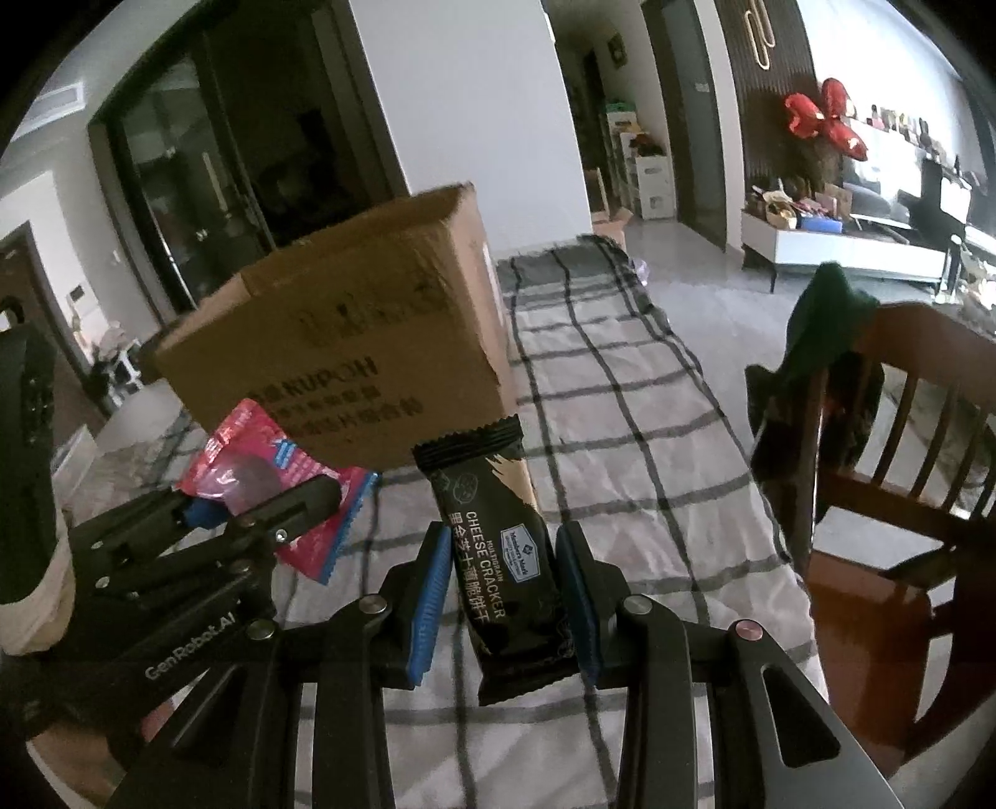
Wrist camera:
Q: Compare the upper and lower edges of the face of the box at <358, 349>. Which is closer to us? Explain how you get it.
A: Normal (right, down, forward): [0.02, 0.66, -0.75]
Result: Upper
